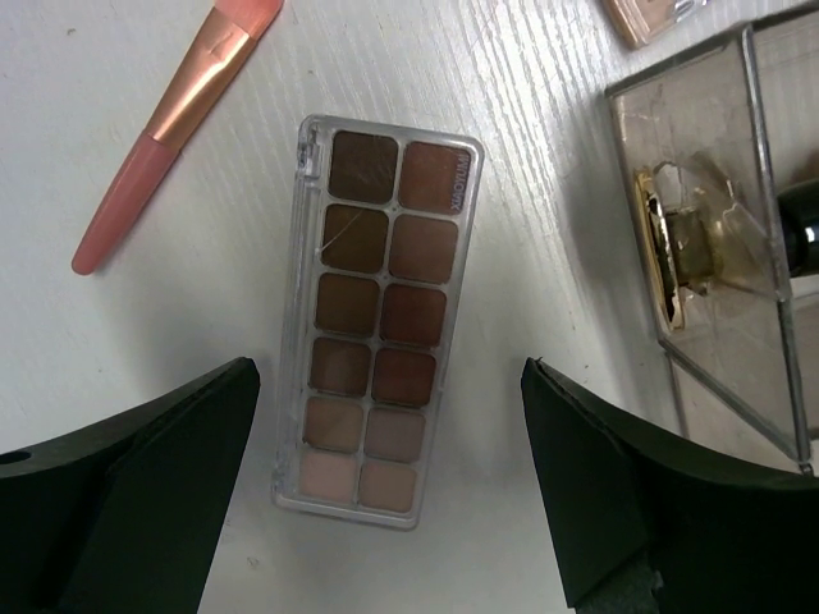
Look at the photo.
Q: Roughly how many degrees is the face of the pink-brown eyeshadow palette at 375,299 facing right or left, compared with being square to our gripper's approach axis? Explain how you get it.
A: Normal (right, down, forward): x=-0.08, y=0.25, z=-0.96
Fingers: x=0.01, y=-0.77, z=0.64
Result: Left by 6°
